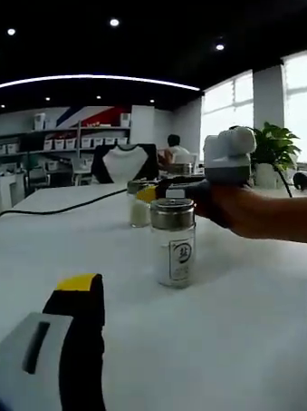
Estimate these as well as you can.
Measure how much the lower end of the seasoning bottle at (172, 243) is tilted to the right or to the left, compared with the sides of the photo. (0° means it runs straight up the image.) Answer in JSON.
{"direction": "right", "degrees": 1}
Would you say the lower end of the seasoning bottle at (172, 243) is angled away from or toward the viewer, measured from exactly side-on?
Away
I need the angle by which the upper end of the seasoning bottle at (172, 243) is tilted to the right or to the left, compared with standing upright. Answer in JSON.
{"direction": "right", "degrees": 2}
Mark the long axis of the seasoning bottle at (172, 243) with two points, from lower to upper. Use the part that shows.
(174, 288) and (172, 199)
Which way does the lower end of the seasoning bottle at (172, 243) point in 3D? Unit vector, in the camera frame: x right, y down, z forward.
[0.00, 0.98, 0.18]
